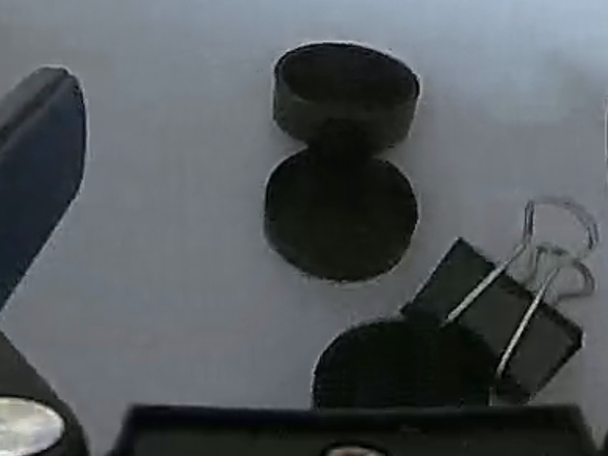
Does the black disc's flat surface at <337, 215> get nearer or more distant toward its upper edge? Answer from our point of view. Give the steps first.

Normal (right, down, forward): (0.07, -0.47, -0.88)
Result: more distant

